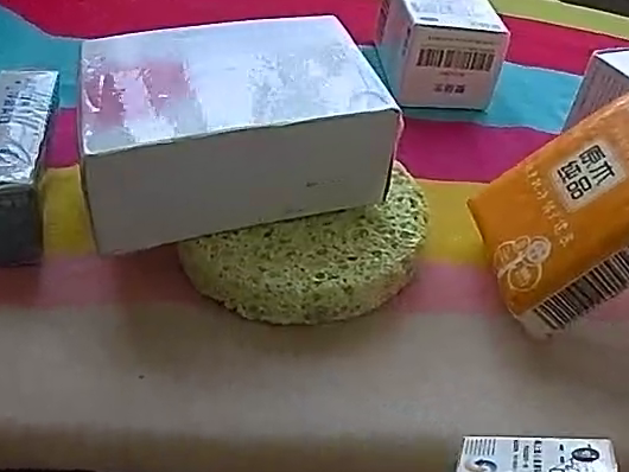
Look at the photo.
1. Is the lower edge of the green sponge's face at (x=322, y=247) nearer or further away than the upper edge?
Nearer.
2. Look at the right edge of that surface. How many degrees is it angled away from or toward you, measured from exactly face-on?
7 deg away from me.
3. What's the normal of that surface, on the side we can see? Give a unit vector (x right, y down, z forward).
x=0.08, y=-0.76, z=-0.64
